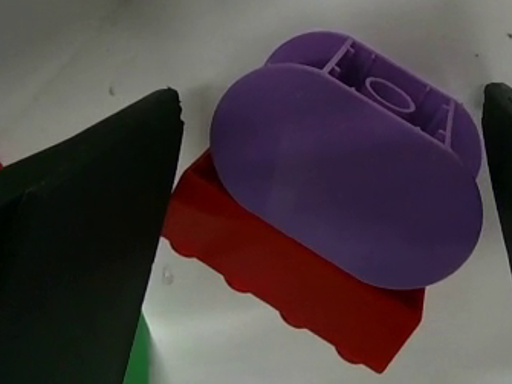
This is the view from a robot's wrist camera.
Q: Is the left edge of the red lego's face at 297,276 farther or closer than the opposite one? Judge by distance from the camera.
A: farther
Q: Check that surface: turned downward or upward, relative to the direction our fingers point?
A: up
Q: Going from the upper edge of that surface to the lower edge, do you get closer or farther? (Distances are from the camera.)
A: farther
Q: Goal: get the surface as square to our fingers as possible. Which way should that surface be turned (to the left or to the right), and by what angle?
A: turn it 11 degrees right
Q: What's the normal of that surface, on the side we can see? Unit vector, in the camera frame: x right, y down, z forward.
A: x=-0.30, y=0.47, z=-0.83
